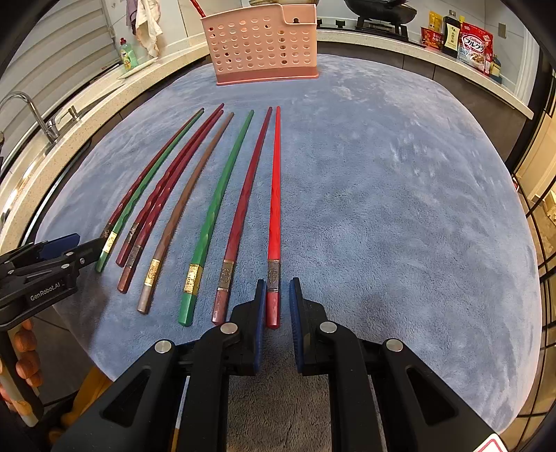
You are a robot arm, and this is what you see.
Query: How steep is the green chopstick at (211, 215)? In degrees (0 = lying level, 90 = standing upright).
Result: 1°
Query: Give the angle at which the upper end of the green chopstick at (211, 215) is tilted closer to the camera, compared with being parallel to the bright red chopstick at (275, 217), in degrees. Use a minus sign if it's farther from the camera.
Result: 2
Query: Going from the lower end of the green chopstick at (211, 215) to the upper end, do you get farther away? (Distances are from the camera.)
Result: yep
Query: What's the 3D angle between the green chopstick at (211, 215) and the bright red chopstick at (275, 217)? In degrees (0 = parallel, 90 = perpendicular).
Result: 5°
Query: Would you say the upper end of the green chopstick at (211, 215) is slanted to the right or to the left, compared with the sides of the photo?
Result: right
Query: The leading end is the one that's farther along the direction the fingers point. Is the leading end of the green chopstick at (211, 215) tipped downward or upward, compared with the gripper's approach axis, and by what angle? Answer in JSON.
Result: {"direction": "up", "degrees": 44}
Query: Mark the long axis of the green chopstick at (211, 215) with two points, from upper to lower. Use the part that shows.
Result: (252, 110) and (183, 325)
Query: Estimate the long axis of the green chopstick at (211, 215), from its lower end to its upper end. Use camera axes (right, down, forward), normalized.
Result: [0.10, -0.83, 0.54]
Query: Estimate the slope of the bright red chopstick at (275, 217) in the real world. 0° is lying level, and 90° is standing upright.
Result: 0°
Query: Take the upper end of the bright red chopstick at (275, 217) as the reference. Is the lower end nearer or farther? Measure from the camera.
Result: nearer
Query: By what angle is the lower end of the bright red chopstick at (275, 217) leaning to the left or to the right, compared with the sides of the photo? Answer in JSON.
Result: {"direction": "left", "degrees": 2}
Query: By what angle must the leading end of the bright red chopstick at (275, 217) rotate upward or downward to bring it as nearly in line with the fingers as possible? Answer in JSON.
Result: {"turn": "down", "degrees": 44}
